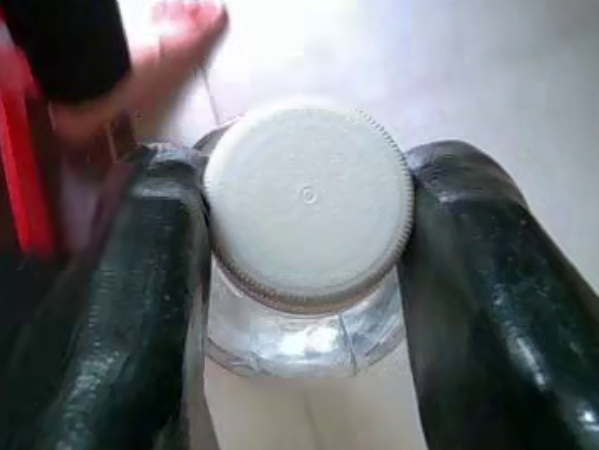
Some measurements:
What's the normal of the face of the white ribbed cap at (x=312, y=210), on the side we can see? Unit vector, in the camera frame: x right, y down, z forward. (-0.02, -0.16, -0.99)
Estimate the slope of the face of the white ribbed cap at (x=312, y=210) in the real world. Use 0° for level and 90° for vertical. 5 deg
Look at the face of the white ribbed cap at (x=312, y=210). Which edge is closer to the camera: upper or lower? lower
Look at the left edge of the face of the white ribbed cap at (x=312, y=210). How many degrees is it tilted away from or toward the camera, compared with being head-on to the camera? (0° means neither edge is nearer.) 0 deg
